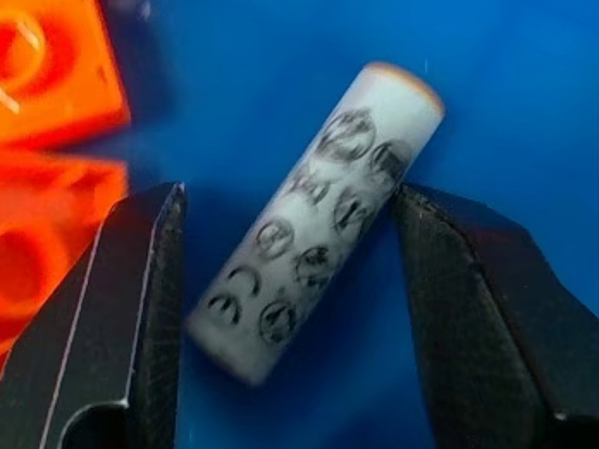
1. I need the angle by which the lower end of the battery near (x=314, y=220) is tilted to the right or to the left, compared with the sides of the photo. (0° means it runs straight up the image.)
35° left
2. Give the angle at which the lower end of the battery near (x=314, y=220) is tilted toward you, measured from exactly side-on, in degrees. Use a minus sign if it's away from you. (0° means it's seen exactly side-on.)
12
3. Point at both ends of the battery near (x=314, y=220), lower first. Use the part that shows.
(x=213, y=361) and (x=416, y=77)
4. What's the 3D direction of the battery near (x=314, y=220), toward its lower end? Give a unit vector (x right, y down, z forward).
(-0.57, 0.80, -0.18)
